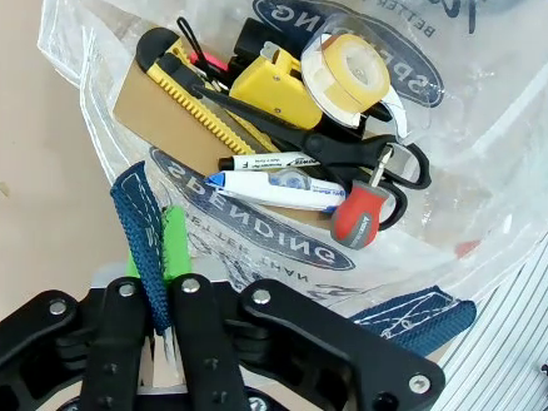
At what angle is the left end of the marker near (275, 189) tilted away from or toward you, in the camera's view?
Toward by 28 degrees
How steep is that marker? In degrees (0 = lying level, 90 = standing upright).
9 degrees
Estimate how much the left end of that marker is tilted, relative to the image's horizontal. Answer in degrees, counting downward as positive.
-6
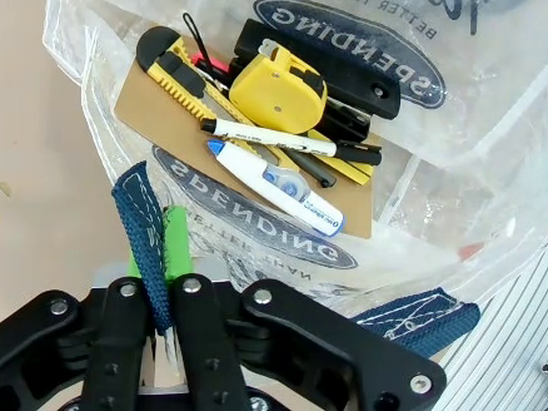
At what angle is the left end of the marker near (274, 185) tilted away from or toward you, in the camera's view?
Toward by 17 degrees
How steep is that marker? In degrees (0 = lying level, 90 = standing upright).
2 degrees
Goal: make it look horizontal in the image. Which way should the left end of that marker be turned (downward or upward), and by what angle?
Turn it down by 33 degrees
